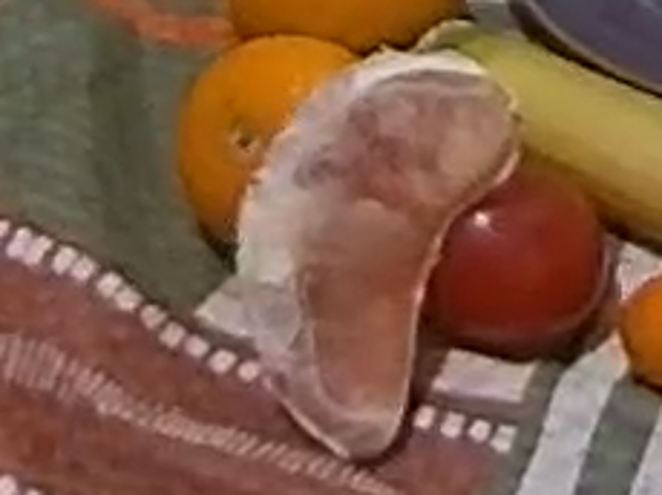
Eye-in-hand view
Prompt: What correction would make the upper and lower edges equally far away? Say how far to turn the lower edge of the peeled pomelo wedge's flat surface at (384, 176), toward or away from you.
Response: turn it toward me by 4°

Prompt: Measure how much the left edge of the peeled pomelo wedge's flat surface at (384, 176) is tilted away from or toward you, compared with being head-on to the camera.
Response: away from me by 5°

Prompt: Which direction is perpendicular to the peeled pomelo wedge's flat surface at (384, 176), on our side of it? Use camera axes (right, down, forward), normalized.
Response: [-0.11, 0.11, -0.99]

